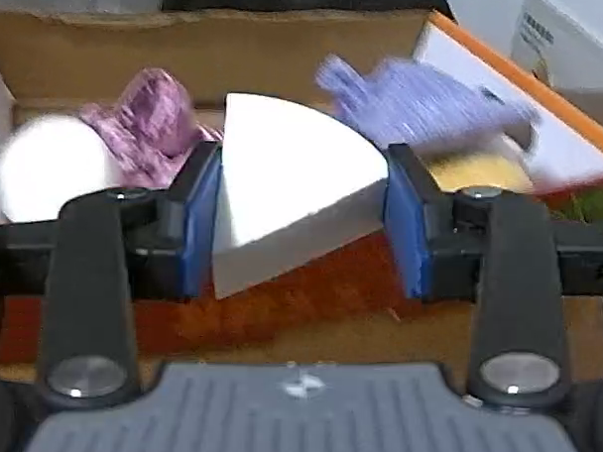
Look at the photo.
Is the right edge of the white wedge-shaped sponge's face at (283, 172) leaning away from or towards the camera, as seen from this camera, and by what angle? 4° towards the camera
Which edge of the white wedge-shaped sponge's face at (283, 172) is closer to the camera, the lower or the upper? the lower edge
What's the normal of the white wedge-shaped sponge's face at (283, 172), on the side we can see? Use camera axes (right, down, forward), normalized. x=-0.03, y=-0.58, z=-0.81
